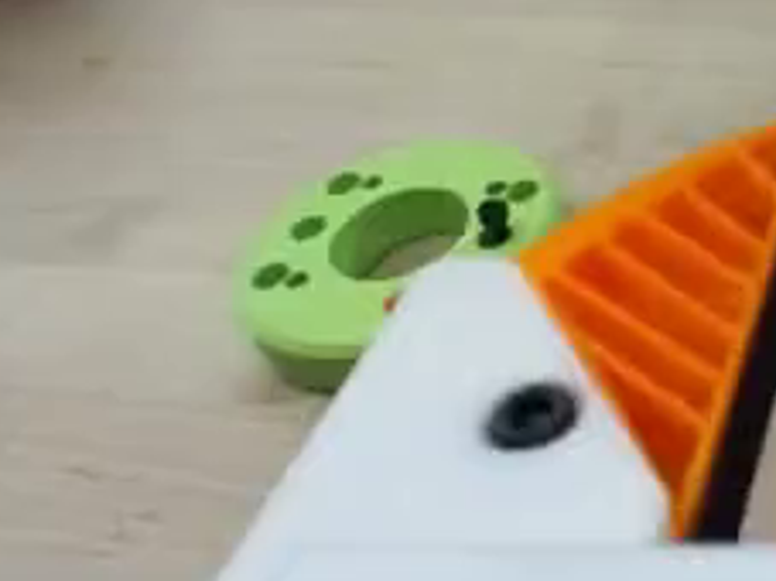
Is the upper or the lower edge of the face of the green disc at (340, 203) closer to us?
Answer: The lower edge
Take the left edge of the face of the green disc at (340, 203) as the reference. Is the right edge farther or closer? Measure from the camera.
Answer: Closer
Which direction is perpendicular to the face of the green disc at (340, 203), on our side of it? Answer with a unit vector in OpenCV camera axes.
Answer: x=-0.34, y=-0.68, z=-0.65
